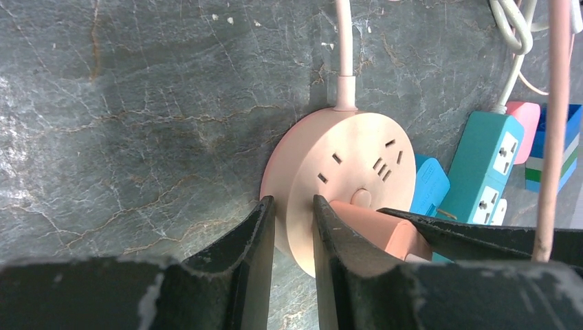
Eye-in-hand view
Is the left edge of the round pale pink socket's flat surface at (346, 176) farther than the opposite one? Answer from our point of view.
Nope.
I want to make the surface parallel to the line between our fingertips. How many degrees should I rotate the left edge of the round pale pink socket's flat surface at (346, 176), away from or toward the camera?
Turn it 33 deg away from the camera.
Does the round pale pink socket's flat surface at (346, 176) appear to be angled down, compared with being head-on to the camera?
Yep.
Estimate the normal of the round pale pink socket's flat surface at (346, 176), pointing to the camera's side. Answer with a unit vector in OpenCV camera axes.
[0.54, 0.23, -0.81]
